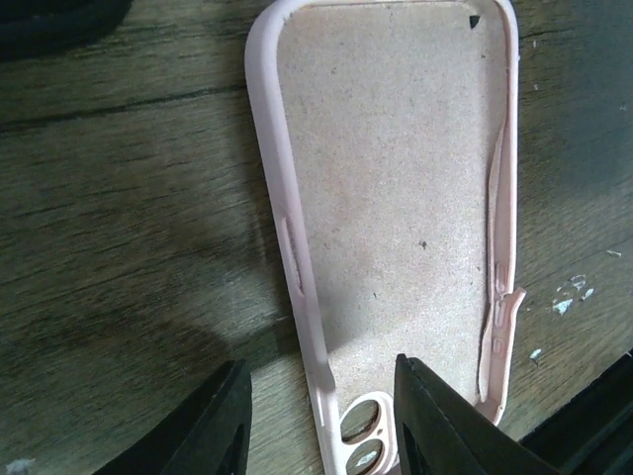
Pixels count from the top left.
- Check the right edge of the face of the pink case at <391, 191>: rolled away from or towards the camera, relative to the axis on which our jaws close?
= Away
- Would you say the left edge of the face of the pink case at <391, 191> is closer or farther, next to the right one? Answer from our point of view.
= Closer
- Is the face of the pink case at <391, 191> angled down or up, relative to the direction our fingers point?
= Up
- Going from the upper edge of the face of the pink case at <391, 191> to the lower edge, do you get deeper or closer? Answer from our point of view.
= Deeper
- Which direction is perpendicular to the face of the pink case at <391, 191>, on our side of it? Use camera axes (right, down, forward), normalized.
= x=0.45, y=0.24, z=-0.86
